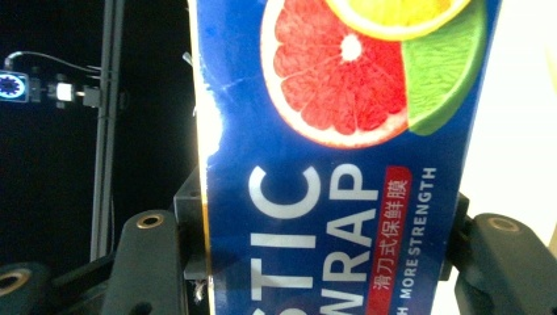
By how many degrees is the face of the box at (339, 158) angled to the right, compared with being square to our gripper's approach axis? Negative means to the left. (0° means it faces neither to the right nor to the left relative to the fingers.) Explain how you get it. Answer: Normal (right, down, forward): x=-0.04, y=0.30, z=-0.95
Fingers: x=-0.01, y=-0.31, z=0.95
Result: -3
